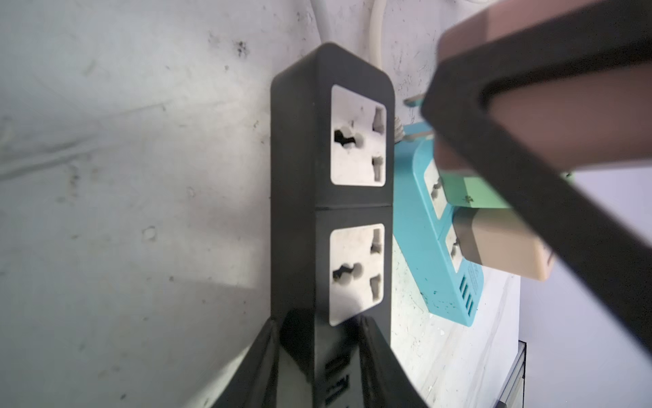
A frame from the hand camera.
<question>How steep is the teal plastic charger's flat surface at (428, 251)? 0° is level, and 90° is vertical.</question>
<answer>86°</answer>
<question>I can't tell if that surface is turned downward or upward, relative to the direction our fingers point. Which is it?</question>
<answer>down</answer>
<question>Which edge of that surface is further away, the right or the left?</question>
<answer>left</answer>
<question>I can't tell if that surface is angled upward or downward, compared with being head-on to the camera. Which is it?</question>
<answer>down</answer>
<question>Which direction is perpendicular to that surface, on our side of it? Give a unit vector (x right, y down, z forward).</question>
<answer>x=-0.54, y=0.67, z=-0.51</answer>
